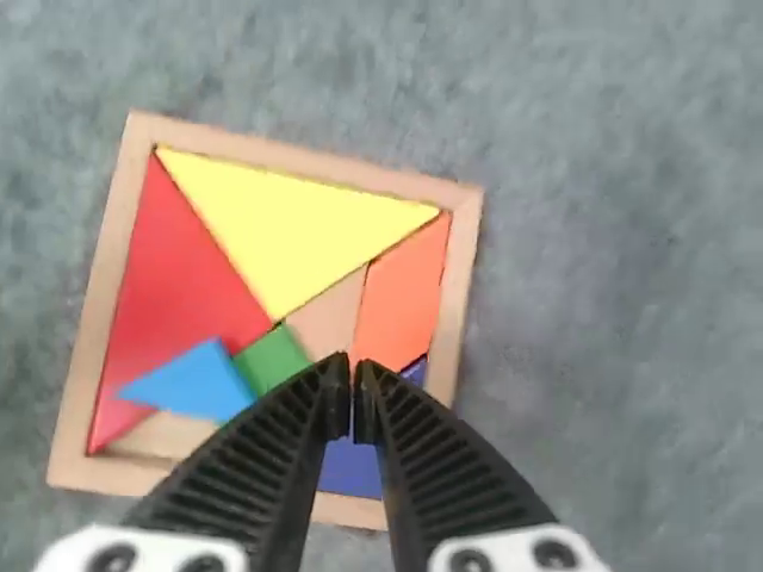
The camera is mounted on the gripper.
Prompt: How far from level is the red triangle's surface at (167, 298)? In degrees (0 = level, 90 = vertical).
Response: 2 degrees

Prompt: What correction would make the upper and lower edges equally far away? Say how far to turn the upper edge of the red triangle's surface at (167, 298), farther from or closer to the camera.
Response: Turn it 1 degree closer to the camera

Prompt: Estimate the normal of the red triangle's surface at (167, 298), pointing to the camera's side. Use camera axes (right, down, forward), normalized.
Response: x=0.10, y=-0.05, z=-0.99

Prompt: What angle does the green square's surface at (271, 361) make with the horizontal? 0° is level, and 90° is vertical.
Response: 3 degrees

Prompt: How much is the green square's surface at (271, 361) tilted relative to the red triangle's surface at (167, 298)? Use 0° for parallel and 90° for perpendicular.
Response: 2 degrees

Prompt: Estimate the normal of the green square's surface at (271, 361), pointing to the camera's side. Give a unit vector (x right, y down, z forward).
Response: x=0.13, y=-0.02, z=-0.99

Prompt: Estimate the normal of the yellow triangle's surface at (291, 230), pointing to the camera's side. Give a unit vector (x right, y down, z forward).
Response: x=0.12, y=-0.07, z=-0.99

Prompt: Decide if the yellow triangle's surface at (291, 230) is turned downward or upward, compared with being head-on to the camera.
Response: Up

